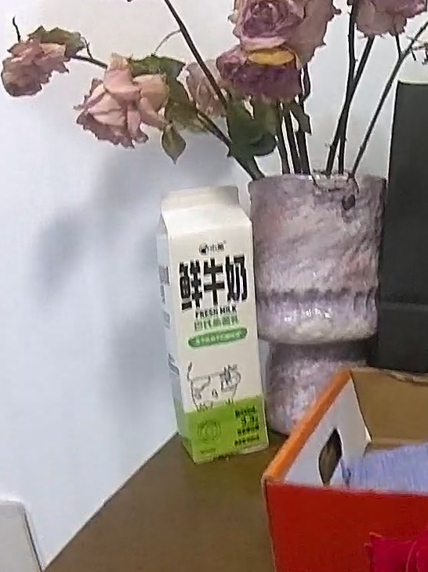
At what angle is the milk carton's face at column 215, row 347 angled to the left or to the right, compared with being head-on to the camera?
To the right by 13 deg.

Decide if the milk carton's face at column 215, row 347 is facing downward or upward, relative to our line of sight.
Downward.

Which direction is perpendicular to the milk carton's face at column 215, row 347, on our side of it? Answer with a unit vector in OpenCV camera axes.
(0.21, 0.07, -0.97)

